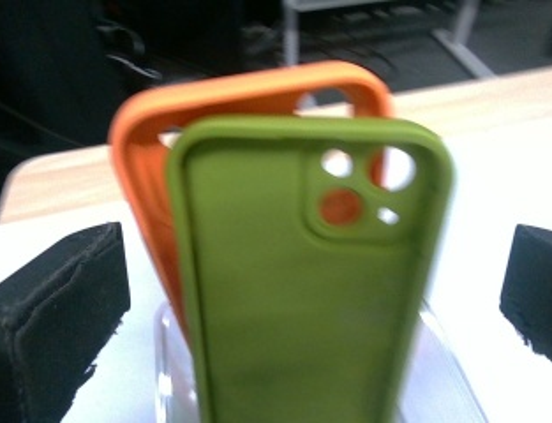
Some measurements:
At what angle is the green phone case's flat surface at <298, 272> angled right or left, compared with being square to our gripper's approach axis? 1° right
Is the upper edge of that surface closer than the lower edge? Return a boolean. true
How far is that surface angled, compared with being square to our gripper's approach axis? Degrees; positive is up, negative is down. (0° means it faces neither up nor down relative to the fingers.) -8
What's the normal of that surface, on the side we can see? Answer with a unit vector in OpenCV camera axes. (0.01, 0.42, -0.91)
